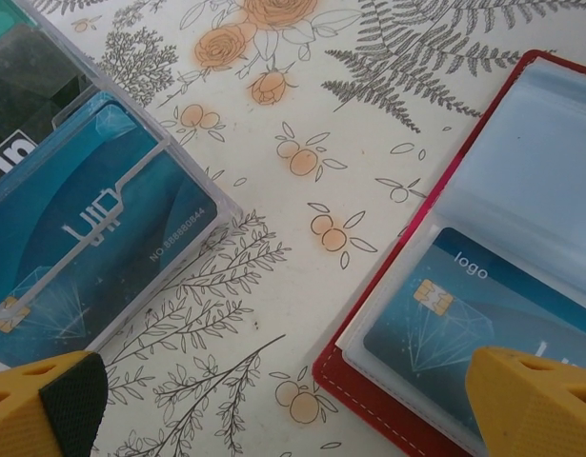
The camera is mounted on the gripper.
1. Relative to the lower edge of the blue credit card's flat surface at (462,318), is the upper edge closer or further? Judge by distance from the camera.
further
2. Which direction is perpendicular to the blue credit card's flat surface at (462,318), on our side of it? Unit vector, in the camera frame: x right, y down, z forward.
(-0.12, -0.36, -0.92)
